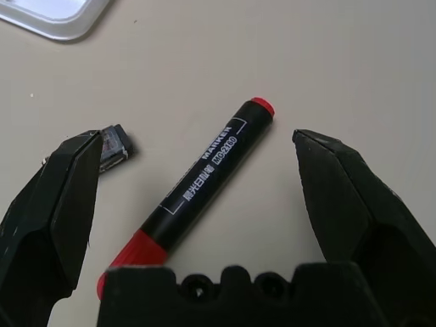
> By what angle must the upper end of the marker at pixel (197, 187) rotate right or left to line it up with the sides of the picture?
Turn it 39 degrees left.
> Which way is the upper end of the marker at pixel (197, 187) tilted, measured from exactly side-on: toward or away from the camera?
Away.
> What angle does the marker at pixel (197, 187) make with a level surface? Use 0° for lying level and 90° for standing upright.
2 degrees.
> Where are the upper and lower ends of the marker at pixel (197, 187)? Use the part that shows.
(266, 101) and (124, 279)
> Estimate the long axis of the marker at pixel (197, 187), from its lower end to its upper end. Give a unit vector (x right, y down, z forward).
x=0.58, y=-0.73, z=0.37
